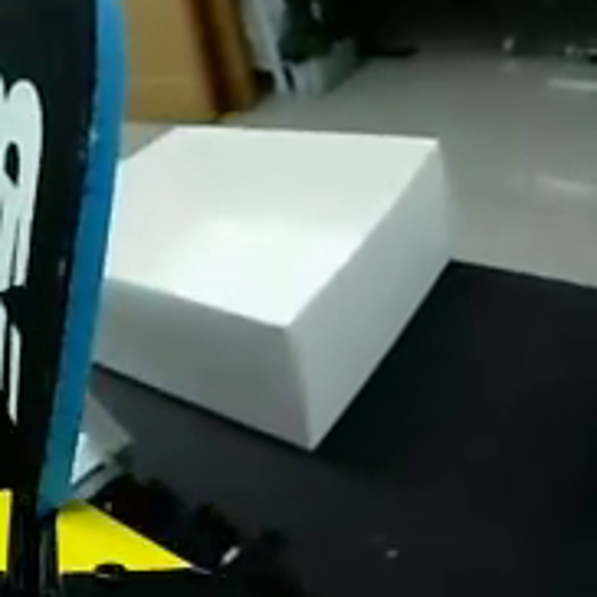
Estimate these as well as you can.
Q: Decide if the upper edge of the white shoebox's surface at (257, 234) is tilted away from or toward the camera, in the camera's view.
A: Away.
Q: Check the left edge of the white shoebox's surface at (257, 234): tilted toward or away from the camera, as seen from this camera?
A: Away.
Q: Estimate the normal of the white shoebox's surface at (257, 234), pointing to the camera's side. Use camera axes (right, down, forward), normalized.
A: x=-0.18, y=-0.80, z=-0.57
